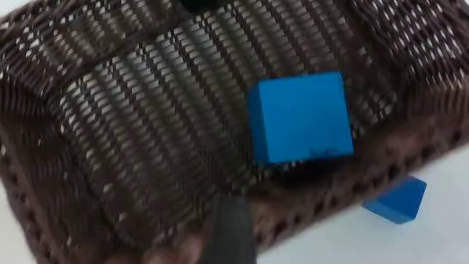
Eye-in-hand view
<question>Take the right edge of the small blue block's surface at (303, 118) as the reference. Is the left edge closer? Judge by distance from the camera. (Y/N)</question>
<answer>Y</answer>
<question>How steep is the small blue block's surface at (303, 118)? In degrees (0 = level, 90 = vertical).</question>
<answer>4°</answer>
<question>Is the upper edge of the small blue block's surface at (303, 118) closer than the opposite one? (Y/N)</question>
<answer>N</answer>
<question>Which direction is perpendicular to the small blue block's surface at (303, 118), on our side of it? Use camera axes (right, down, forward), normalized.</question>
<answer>[0.12, -0.22, -0.97]</answer>
